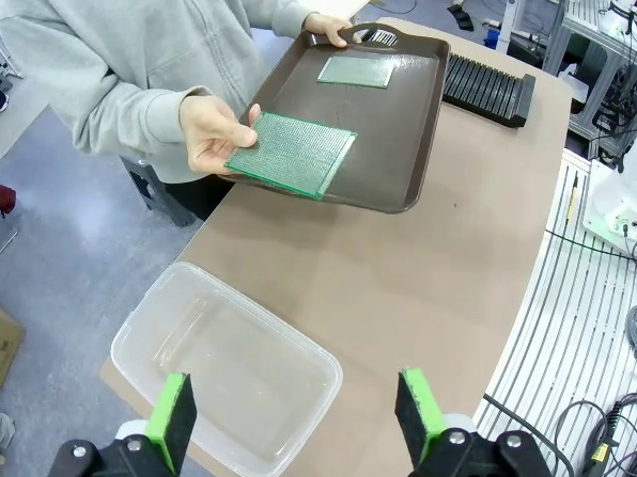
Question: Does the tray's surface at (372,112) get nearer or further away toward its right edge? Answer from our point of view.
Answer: Nearer

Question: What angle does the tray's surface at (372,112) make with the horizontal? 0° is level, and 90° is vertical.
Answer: 8°

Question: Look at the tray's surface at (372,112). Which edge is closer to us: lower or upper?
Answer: The lower edge

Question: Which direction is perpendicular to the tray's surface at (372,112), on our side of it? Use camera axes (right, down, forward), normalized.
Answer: x=-0.22, y=-0.47, z=-0.85

